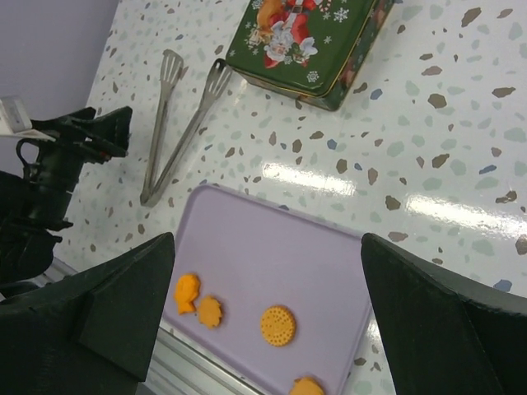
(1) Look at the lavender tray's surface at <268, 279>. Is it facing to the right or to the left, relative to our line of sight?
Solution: To the left
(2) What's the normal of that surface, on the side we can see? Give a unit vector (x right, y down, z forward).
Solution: x=-0.49, y=-0.18, z=-0.85
